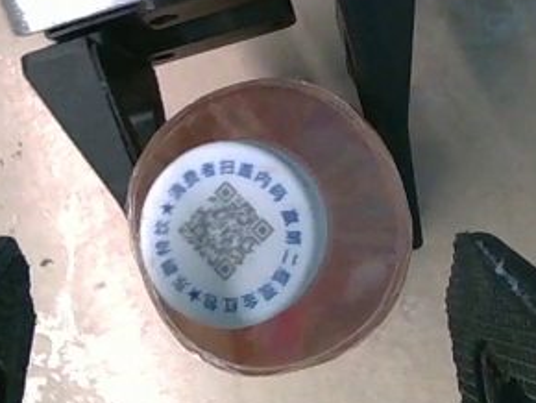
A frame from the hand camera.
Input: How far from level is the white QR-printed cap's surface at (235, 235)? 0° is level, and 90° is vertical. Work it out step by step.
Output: Normal (right, down, forward): (-0.07, 0.16, -0.99)
Up: (-0.18, -0.03, -0.98)
Result: 12 degrees
